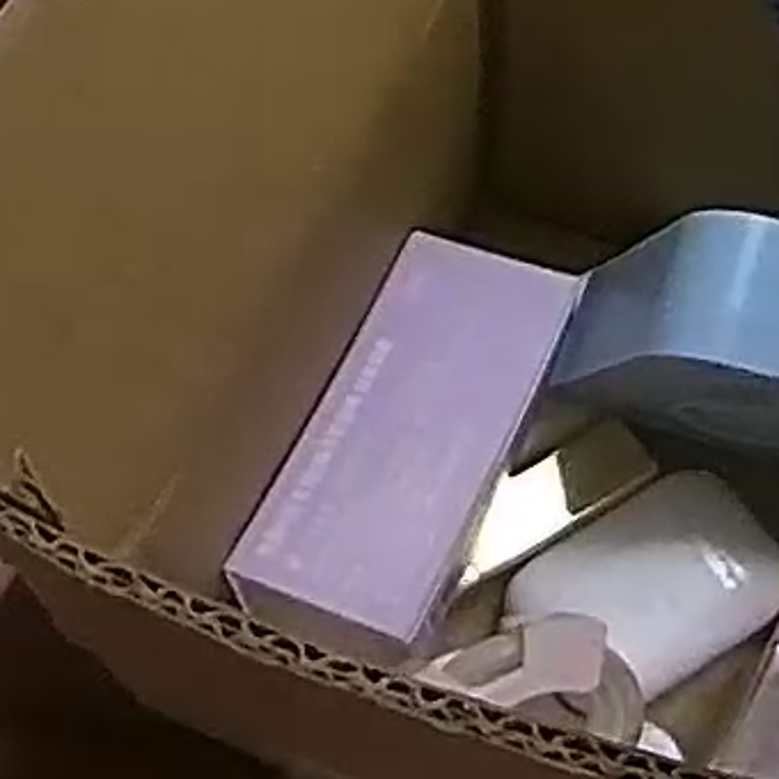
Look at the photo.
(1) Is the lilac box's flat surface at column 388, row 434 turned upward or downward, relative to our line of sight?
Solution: Up
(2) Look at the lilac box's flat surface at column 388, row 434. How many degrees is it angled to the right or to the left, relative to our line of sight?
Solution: Right by 5 degrees
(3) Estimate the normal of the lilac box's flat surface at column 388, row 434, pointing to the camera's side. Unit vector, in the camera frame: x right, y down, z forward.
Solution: [0.09, -0.34, -0.94]
